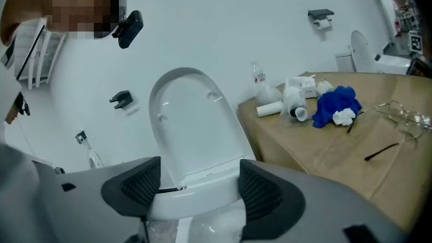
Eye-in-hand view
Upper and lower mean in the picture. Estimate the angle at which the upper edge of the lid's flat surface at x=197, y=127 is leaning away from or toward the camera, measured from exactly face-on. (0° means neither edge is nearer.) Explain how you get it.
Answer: Normal (right, down, forward): [0.00, 0.15, -0.99]
Result: 12 degrees toward the camera
